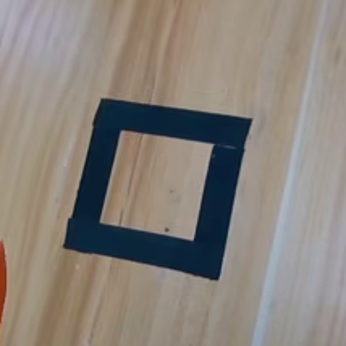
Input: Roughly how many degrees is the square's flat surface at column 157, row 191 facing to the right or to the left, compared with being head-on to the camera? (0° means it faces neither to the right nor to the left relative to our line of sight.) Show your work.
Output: Normal (right, down, forward): (-0.25, -0.27, -0.93)
Result: 16° left
